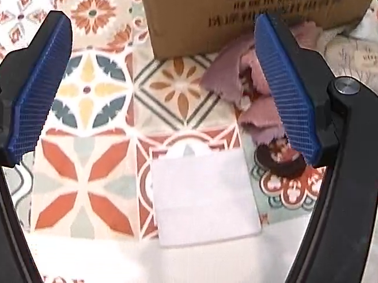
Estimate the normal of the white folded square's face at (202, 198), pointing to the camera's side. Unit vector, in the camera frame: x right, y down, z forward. (-0.02, -0.28, -0.96)
